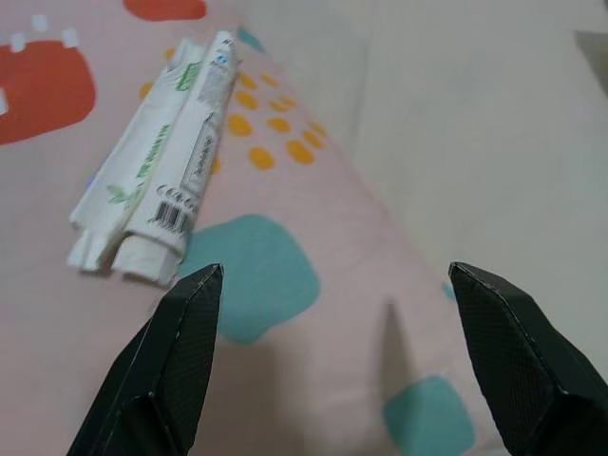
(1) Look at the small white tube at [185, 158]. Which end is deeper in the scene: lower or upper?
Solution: the upper end
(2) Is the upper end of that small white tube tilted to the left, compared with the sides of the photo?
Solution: no
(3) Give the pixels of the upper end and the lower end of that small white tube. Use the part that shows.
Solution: [230, 33] and [142, 280]
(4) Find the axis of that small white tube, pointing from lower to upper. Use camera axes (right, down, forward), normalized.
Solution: [0.09, -0.84, 0.54]
